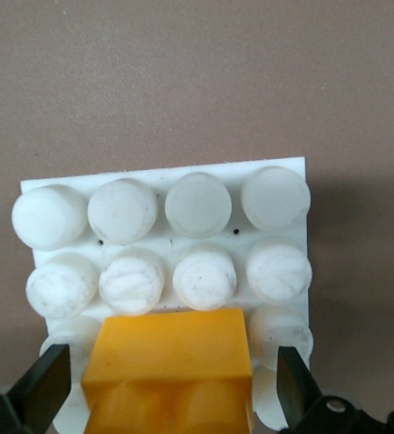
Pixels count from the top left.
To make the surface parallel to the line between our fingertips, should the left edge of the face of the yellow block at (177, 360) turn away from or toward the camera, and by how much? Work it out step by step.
Normal (right, down, forward): (-0.05, -0.90, -0.44)
Line between the fingertips: (1.00, -0.02, 0.00)
Result: Turn it 2 degrees toward the camera
